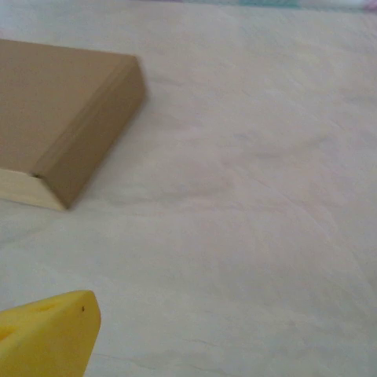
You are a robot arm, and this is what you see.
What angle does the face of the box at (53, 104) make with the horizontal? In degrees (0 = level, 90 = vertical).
2°
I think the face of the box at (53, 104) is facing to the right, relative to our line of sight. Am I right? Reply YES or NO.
NO
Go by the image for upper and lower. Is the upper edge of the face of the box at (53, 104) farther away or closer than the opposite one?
farther away
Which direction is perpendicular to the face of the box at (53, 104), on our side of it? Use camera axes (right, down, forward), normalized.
x=-0.15, y=-0.59, z=-0.80
